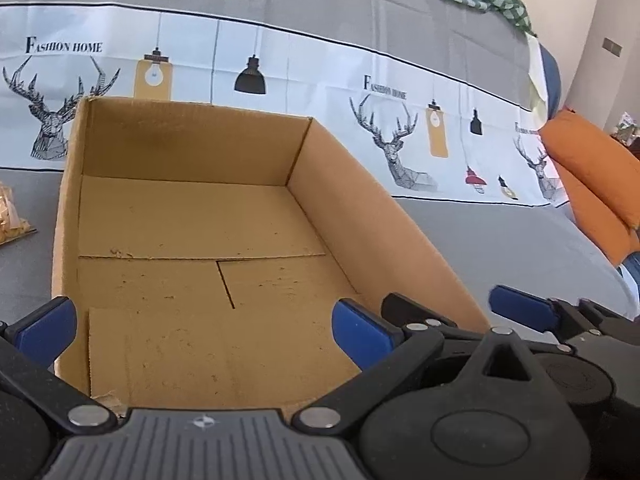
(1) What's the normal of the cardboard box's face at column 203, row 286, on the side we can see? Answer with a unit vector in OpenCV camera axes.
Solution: (0.36, -0.74, -0.56)
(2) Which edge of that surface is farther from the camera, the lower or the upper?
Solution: the upper edge
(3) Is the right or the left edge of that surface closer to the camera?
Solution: the left edge
